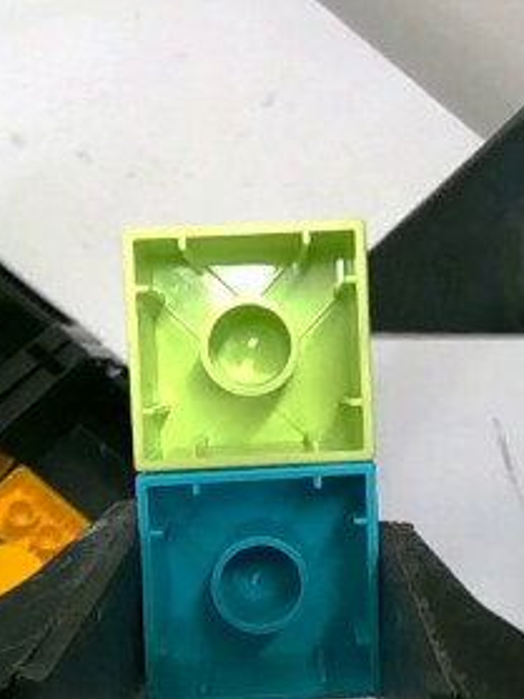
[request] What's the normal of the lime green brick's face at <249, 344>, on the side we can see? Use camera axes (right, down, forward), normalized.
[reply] (-0.06, -0.07, -1.00)
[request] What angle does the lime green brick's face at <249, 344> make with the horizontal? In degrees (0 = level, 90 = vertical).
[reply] 38 degrees.
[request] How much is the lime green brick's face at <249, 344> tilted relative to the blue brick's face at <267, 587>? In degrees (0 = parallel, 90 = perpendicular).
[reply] 2 degrees.
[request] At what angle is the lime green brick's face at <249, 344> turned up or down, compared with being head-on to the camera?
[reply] 5 degrees up.
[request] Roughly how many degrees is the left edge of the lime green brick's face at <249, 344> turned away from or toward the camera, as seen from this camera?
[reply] 4 degrees away.
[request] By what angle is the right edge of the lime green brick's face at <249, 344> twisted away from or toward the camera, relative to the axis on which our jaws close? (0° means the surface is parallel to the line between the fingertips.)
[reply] 1 degree toward.
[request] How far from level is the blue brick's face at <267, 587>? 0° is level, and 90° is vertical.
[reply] 37 degrees.
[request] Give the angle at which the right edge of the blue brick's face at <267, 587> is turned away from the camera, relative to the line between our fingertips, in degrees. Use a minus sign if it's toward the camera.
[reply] 1
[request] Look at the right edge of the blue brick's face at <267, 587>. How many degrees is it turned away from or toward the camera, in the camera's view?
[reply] 1 degree toward.
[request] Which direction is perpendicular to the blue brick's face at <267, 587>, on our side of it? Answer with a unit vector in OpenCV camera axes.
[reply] (-0.03, -0.07, -1.00)
